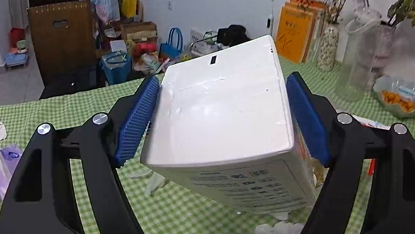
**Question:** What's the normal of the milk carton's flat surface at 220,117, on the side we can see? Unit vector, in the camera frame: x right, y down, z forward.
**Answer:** (-0.42, -0.54, -0.73)

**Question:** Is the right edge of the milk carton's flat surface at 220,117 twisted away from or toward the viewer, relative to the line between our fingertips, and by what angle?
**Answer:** Toward the viewer by 23 deg

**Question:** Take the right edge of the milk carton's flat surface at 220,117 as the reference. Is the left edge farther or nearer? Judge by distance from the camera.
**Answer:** Farther

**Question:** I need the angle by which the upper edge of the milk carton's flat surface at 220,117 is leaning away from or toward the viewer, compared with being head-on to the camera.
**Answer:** Away from the viewer by 35 deg

